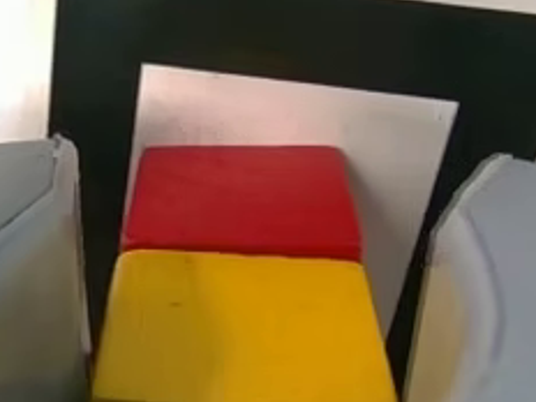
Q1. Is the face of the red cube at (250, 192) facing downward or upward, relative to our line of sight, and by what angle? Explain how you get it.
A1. Normal (right, down, forward): (0.05, -0.89, -0.45)
Result: 64° upward

